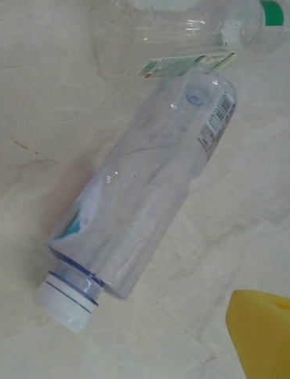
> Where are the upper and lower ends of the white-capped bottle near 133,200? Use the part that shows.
216,72 and 56,319
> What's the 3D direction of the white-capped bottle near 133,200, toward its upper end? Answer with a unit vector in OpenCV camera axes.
[0.49, -0.79, 0.38]
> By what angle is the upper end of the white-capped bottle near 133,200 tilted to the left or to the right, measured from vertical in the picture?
right by 33 deg
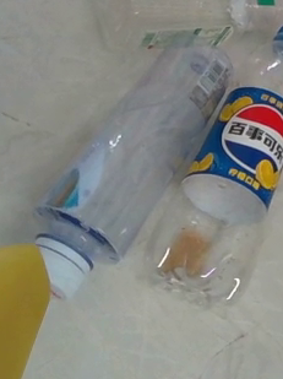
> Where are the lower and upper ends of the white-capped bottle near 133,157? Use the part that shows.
44,288 and 211,44
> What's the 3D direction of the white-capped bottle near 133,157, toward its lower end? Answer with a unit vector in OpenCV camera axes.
[-0.49, 0.80, -0.35]
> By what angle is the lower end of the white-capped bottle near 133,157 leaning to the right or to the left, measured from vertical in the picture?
left by 34 deg
